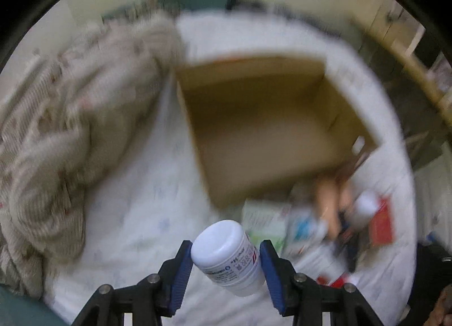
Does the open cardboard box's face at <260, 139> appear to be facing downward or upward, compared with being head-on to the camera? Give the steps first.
Normal (right, down, forward): (-0.05, -0.45, -0.89)
Result: up

